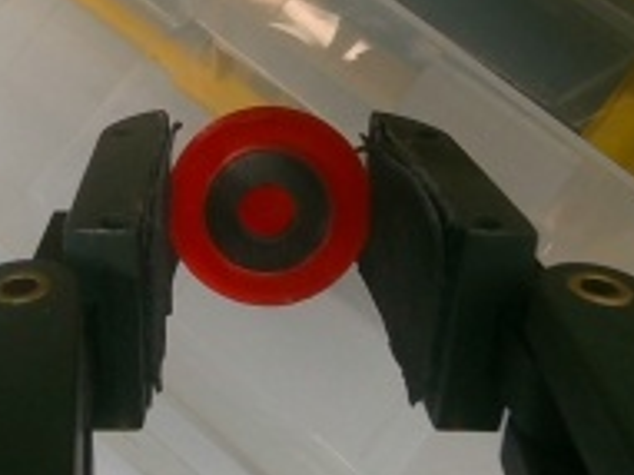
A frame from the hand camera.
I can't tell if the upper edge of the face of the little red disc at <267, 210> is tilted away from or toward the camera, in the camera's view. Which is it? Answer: toward the camera
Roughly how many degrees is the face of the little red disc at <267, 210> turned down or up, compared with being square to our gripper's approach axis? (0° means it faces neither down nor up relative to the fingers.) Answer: up by 13 degrees
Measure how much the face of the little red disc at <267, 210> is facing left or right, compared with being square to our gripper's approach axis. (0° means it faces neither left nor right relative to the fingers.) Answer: left by 2 degrees
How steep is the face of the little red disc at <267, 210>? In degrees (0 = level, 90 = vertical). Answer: 17 degrees
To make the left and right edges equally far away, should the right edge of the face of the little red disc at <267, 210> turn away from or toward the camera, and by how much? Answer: turn it toward the camera by 3 degrees
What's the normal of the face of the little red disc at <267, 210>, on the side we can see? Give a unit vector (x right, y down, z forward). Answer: [0.12, 0.18, -0.98]
